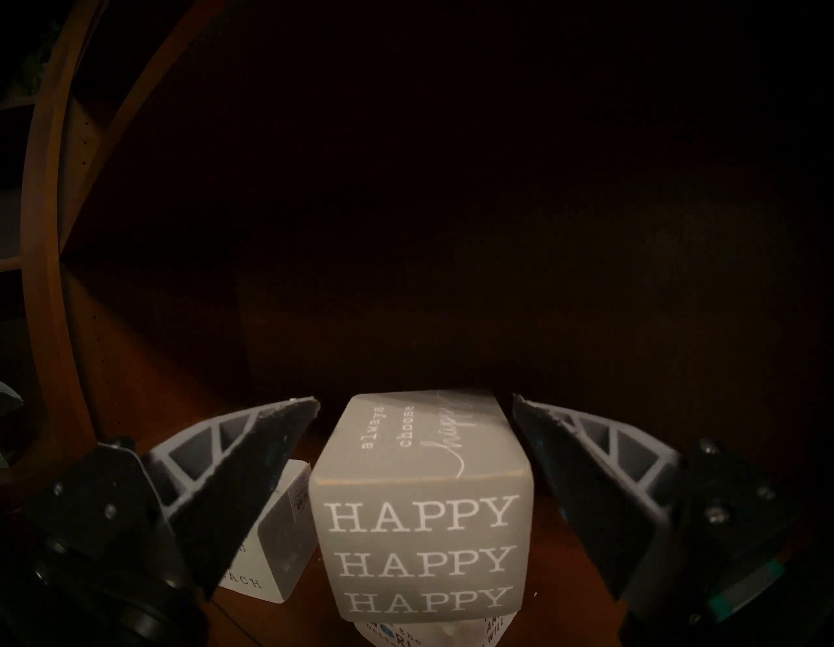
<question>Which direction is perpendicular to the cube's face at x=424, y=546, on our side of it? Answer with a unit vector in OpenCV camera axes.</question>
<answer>(-0.02, 0.16, -0.99)</answer>
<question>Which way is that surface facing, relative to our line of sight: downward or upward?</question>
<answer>downward</answer>
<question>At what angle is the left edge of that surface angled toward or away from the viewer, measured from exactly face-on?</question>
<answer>away from the viewer by 1°</answer>
